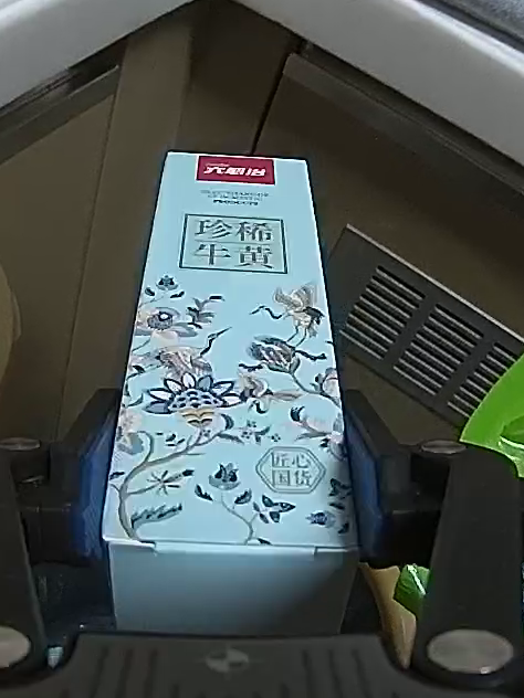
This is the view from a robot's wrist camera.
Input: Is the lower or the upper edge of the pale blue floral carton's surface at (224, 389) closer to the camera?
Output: Lower
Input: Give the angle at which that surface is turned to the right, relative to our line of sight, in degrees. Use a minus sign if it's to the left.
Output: 2
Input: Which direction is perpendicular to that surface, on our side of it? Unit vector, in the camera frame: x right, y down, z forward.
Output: x=0.05, y=-0.77, z=-0.64
